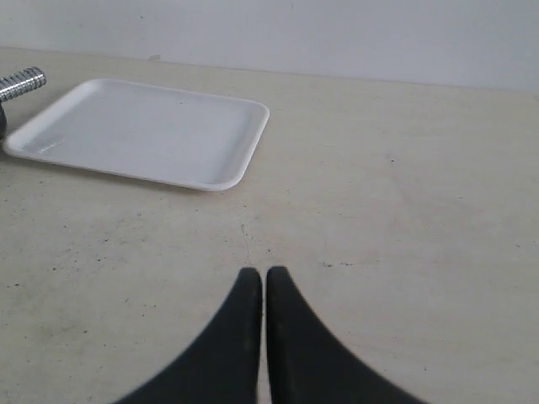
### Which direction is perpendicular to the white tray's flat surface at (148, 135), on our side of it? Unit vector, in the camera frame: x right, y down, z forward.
(0.06, -0.77, -0.63)

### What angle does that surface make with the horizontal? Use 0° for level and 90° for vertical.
0 degrees.

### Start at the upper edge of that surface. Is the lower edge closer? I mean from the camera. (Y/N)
Y

